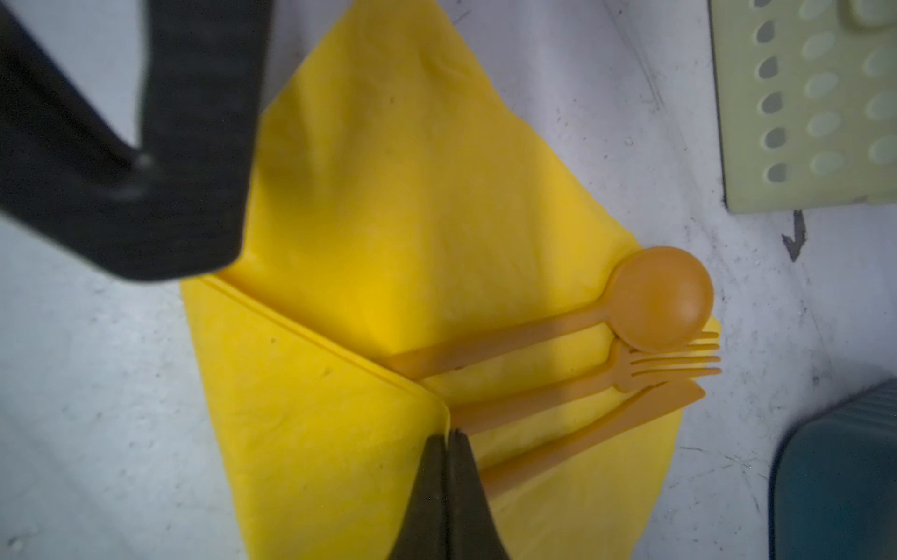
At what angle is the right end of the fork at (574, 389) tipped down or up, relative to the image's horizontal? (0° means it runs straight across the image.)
Up by 16°
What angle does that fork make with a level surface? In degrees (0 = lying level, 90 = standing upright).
0°
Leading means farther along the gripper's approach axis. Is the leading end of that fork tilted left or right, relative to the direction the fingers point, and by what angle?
Right by 70°
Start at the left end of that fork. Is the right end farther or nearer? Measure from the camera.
Farther
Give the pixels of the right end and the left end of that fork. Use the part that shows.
(725, 346) and (452, 423)
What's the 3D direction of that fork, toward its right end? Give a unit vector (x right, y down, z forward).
[0.92, -0.09, 0.37]
